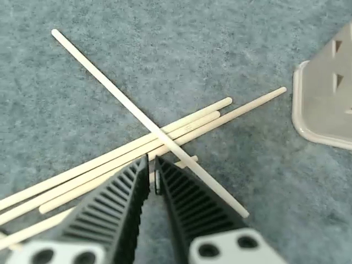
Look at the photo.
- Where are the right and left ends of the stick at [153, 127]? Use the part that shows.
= [246, 216] and [51, 30]
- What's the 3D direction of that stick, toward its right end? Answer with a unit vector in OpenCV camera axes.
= x=0.72, y=0.68, z=-0.17
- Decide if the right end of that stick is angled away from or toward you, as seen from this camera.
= Toward me
